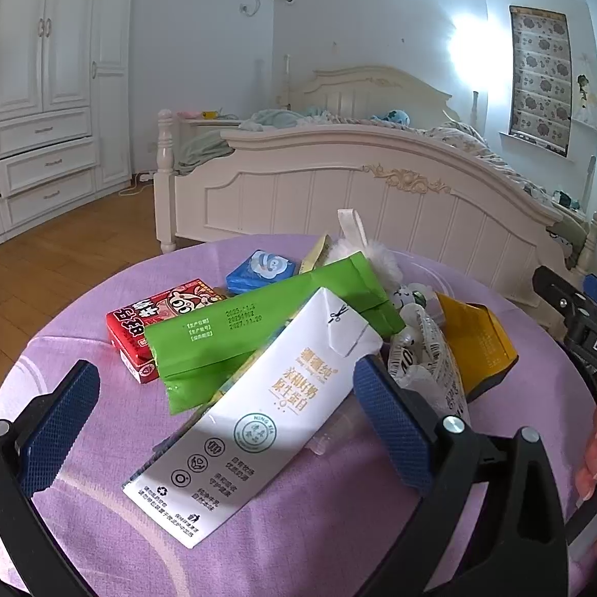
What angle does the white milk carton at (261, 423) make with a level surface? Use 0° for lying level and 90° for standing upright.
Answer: 31°.
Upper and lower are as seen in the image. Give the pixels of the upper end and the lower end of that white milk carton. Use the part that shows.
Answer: (351, 306) and (158, 525)
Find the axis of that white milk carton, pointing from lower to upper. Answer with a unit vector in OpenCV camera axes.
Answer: x=0.59, y=-0.74, z=0.33
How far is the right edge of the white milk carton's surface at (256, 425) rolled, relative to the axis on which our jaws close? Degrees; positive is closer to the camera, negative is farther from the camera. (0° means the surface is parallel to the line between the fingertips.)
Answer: 1
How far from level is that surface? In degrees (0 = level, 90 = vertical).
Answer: 40°.
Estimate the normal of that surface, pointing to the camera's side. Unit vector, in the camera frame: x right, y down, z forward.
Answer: x=0.20, y=-0.26, z=-0.94
